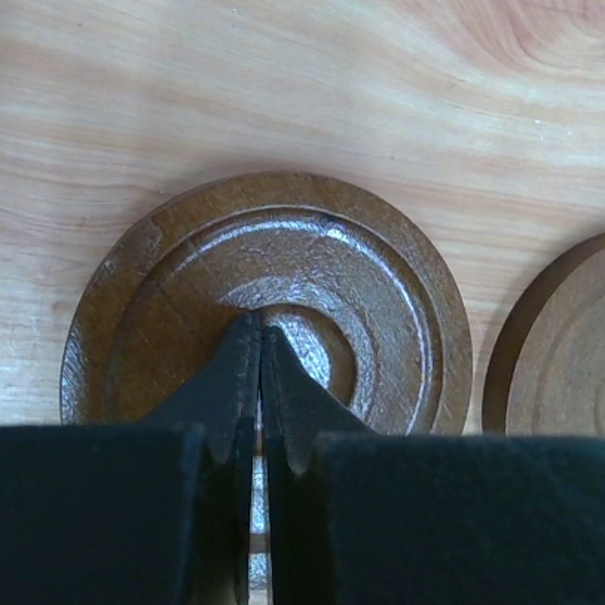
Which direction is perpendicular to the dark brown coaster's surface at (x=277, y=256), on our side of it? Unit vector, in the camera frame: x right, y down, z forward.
x=0.28, y=0.17, z=-0.95
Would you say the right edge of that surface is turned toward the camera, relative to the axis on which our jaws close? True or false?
false
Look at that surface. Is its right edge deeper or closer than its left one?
deeper
